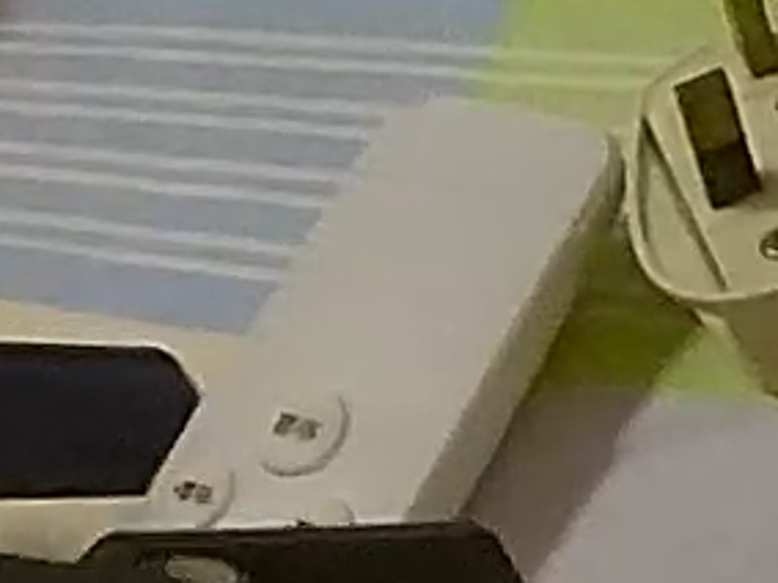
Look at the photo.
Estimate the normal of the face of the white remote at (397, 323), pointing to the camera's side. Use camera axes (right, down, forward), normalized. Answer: [-0.35, -0.67, -0.66]
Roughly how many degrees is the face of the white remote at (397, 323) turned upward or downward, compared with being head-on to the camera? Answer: 44° upward
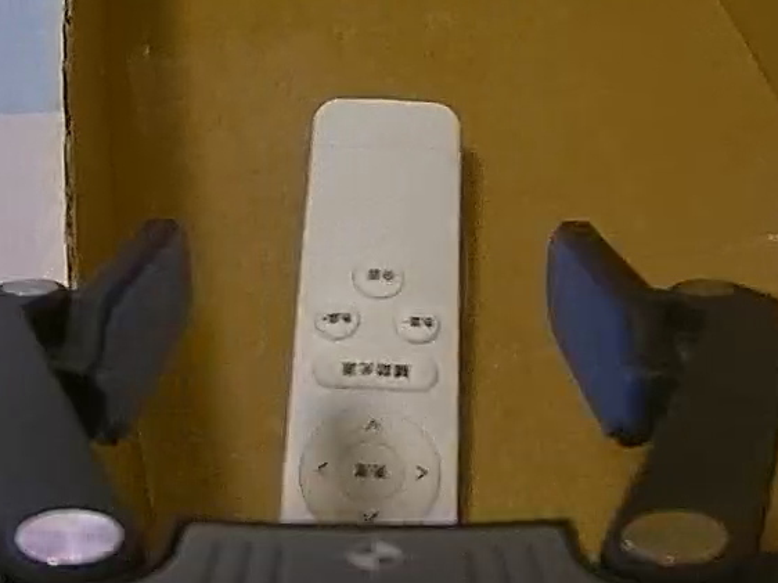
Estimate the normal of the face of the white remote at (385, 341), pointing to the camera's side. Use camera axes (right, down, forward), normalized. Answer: [0.11, -0.41, -0.90]
